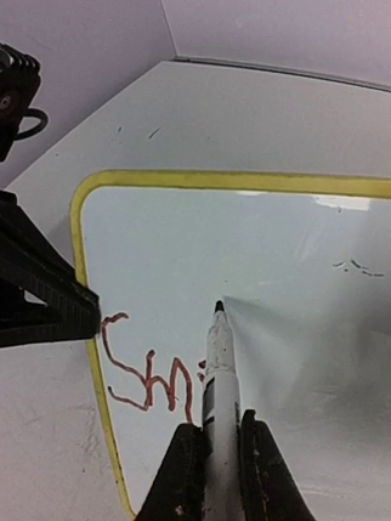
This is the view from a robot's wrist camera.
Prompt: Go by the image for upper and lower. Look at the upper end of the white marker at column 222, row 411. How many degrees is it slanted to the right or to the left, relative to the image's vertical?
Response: Left by 1 degree.

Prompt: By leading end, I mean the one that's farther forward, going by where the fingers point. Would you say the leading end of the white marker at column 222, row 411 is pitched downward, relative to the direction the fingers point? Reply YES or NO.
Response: YES

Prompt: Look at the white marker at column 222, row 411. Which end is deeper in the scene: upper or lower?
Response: Upper.

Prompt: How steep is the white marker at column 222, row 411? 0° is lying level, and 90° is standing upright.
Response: 31 degrees.

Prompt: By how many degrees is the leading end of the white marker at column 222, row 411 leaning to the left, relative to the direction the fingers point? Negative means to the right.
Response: 0

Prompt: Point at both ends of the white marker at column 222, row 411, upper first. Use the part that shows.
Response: column 220, row 301 and column 223, row 520

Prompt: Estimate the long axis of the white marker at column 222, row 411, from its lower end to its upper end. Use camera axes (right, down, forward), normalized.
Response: [0.05, -0.33, 0.94]

